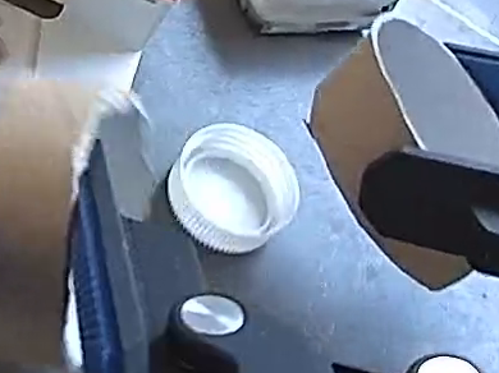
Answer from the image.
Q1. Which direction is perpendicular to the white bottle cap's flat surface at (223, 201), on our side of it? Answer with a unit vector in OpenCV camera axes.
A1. [0.51, -0.51, -0.70]

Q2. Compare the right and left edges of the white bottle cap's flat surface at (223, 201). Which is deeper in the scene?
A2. The right edge.

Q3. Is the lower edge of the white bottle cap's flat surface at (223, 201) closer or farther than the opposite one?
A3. Closer.

